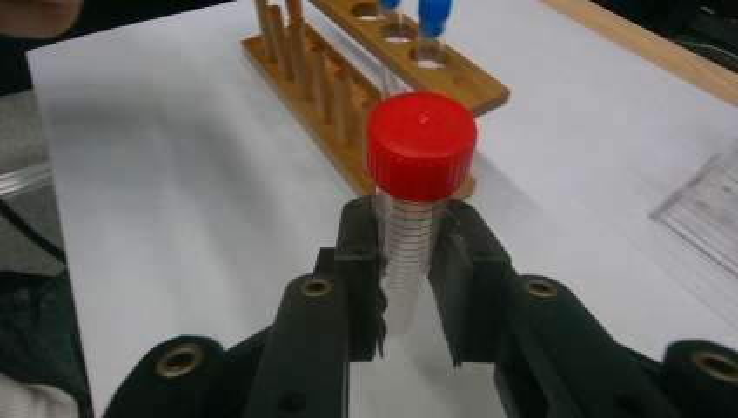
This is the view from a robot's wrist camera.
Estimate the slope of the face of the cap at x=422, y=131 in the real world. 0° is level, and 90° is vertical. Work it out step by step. Normal (right, down, forward): [-0.02, -0.63, -0.77]
Up: [0.02, -0.60, -0.80]
Result: 4 degrees
